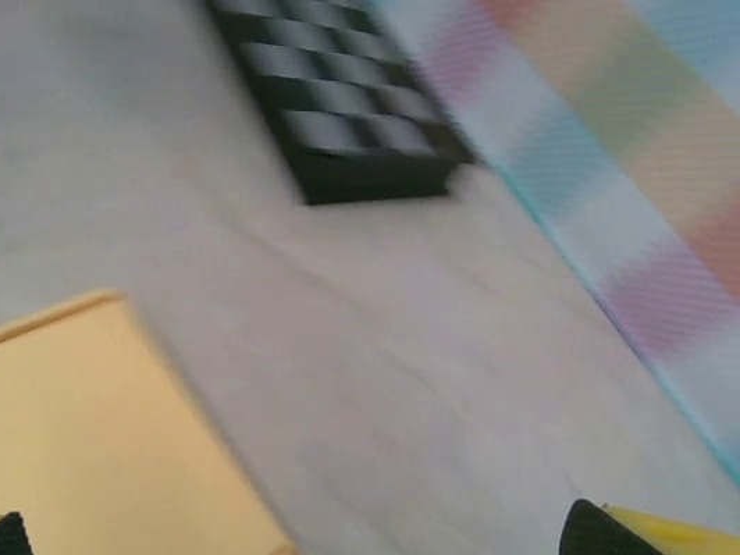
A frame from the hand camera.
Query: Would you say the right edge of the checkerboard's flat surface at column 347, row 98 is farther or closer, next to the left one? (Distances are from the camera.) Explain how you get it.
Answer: Normal (right, down, forward): x=0.48, y=-0.59, z=-0.65
Result: farther
